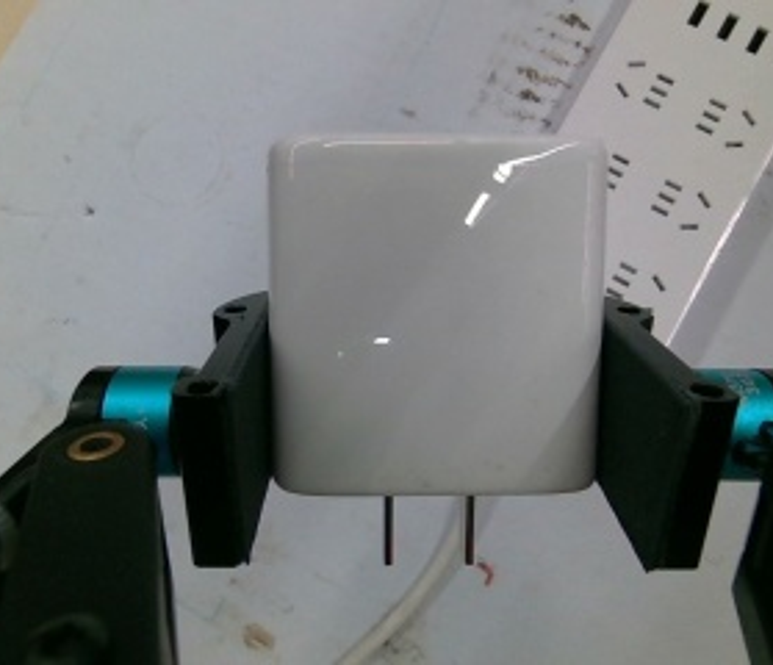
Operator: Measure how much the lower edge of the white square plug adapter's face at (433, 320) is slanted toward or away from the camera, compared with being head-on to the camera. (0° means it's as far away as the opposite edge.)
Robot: 5° away
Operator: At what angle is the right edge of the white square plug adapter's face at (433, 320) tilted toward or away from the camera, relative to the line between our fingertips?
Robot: 1° toward
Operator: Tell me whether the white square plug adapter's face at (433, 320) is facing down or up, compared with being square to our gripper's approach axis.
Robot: up
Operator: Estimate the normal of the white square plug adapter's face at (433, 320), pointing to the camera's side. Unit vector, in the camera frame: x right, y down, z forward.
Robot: x=0.02, y=0.12, z=-0.99
